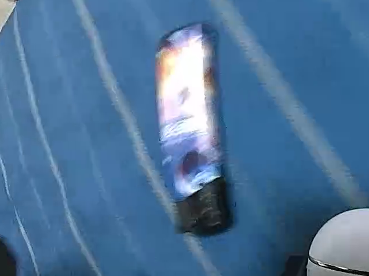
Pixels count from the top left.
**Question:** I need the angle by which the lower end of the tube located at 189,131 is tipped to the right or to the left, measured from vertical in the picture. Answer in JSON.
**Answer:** {"direction": "right", "degrees": 6}

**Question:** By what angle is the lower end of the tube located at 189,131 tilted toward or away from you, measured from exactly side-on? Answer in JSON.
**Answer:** {"direction": "toward", "degrees": 5}

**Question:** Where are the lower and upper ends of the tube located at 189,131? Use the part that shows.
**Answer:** 205,235 and 183,25

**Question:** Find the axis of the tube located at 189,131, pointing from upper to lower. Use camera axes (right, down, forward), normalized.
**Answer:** (0.13, 0.99, -0.07)

